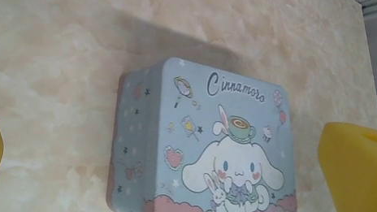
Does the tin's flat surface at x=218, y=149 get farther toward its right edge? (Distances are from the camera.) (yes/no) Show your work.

Normal (right, down, forward): [0.66, -0.07, -0.75]
Result: yes

